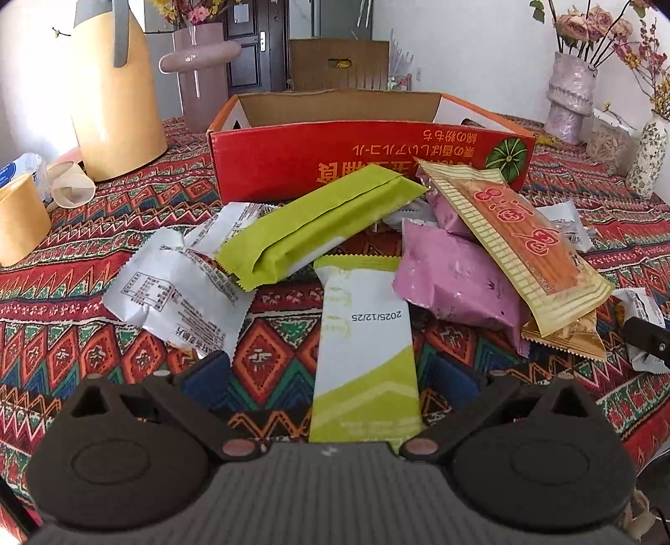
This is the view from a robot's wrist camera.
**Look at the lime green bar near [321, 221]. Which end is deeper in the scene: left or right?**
the right end

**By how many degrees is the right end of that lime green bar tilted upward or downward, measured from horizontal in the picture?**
29 degrees upward

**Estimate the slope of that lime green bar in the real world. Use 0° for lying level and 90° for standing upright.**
10 degrees

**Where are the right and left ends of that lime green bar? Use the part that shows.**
[418, 169] and [226, 277]

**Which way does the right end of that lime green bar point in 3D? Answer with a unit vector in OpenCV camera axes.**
x=0.80, y=-0.51, z=0.31

